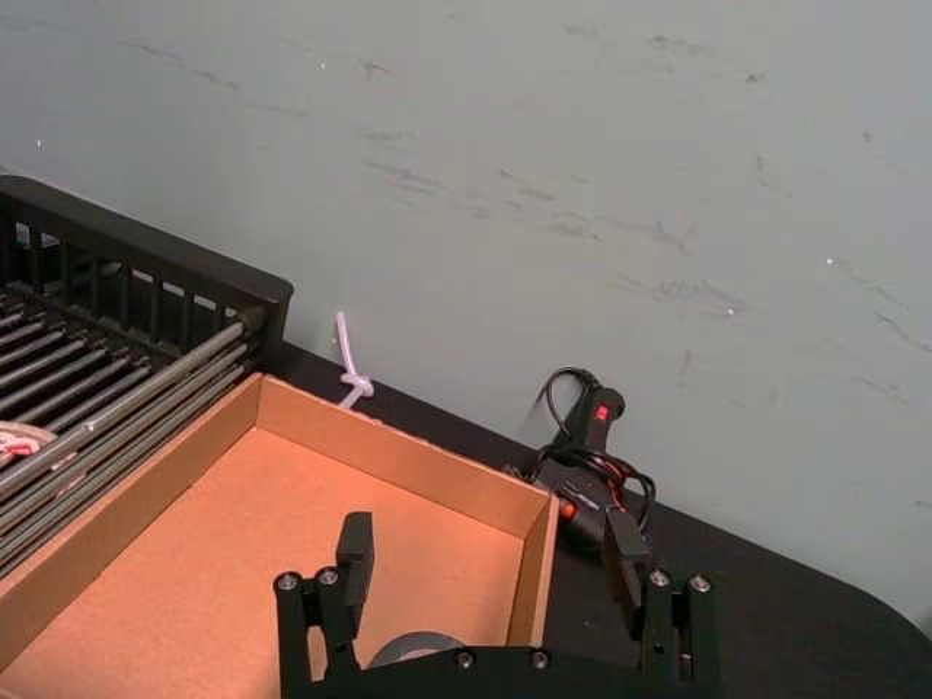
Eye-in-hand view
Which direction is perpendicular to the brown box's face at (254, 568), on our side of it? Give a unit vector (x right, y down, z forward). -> (0.29, -0.84, -0.46)
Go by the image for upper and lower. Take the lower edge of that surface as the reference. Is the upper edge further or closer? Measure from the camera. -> further
